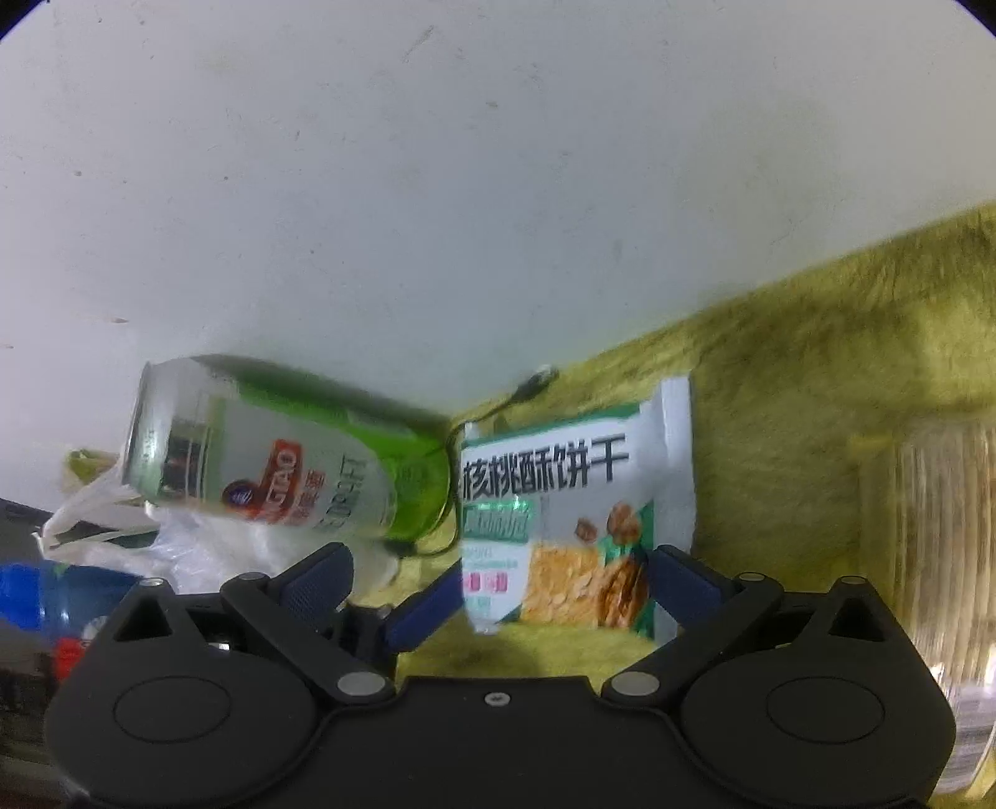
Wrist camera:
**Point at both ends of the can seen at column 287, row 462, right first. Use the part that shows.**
column 449, row 494 and column 129, row 425

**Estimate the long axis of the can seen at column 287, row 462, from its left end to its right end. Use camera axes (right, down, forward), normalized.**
(0.68, 0.26, 0.68)

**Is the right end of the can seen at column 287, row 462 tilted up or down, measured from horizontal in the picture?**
Down.

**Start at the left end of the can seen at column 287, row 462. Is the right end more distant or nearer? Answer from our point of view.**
More distant.

